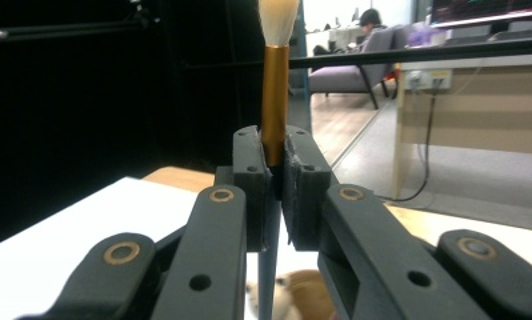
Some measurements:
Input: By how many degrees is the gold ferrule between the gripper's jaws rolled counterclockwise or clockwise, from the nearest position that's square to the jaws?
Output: Clockwise by 2°.
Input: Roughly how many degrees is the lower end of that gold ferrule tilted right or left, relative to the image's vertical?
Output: Left by 4°.
